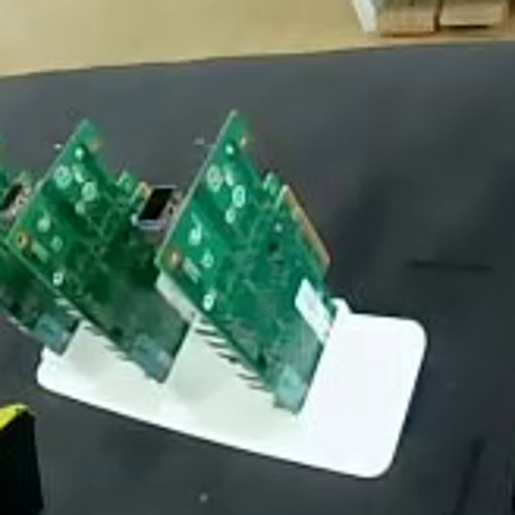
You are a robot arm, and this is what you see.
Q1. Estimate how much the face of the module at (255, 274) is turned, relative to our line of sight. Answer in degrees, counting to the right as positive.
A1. 57

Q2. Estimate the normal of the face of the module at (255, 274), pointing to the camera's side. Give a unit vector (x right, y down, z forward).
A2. x=0.83, y=0.11, z=-0.54

